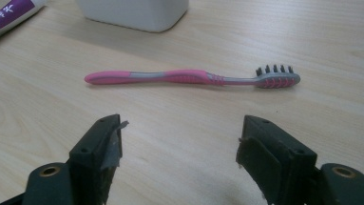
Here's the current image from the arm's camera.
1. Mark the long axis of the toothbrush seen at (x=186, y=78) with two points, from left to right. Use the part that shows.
(x=84, y=77) and (x=300, y=79)
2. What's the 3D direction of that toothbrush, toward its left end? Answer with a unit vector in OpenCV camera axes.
x=-0.99, y=-0.04, z=0.16
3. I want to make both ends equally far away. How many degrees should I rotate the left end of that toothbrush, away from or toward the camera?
turn it 10 deg toward the camera
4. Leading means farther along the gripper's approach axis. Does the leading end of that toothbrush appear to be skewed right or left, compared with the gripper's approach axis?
left
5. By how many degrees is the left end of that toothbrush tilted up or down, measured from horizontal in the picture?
1 deg up
